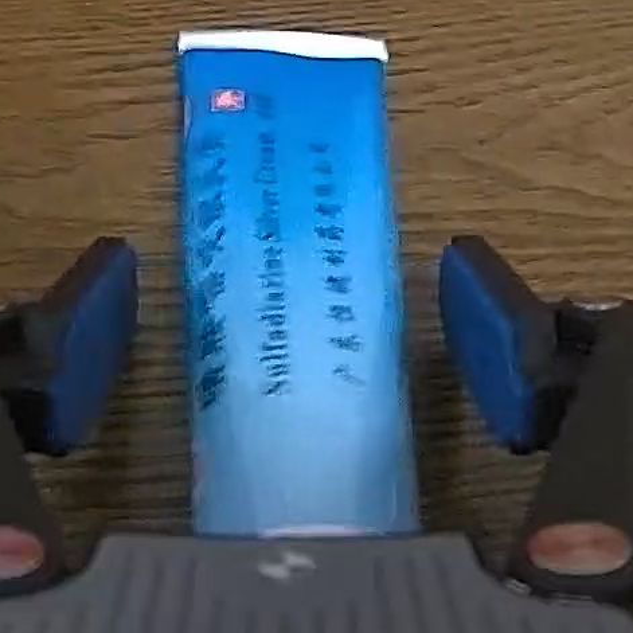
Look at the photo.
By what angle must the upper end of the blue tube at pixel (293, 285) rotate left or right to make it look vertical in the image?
turn it 3° right
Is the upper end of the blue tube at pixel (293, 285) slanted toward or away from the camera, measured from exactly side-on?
away from the camera
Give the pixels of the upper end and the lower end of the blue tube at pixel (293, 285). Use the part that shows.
(281, 28) and (305, 540)
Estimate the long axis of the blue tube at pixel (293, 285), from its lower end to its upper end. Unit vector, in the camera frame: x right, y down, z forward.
(-0.05, -0.82, 0.57)
